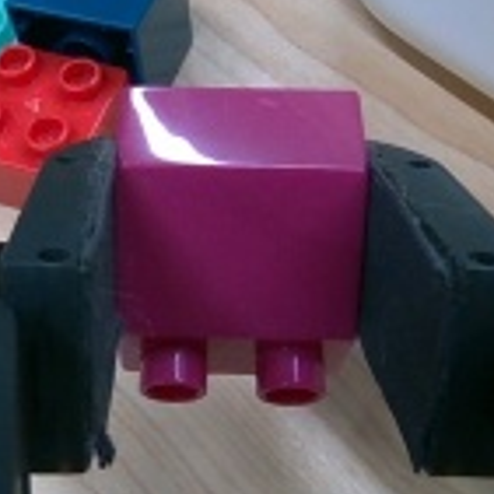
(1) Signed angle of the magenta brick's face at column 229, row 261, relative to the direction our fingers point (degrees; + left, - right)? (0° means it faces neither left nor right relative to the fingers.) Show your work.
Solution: Normal (right, down, forward): x=0.06, y=0.35, z=-0.94
Fingers: x=-0.09, y=-0.39, z=0.92
Result: 2
